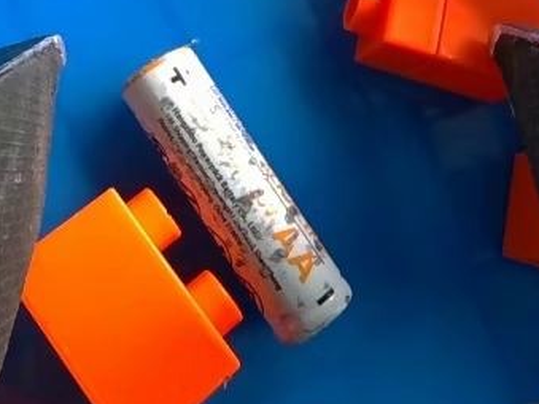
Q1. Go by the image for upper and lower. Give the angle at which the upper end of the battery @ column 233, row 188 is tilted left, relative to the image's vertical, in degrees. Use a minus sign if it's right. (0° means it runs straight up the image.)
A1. 32

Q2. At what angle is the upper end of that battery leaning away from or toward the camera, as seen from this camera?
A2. 4° toward

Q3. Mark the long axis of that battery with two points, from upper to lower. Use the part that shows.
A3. column 154, row 60 and column 321, row 329

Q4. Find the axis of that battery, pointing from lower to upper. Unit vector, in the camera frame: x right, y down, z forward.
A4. (-0.53, -0.84, -0.11)

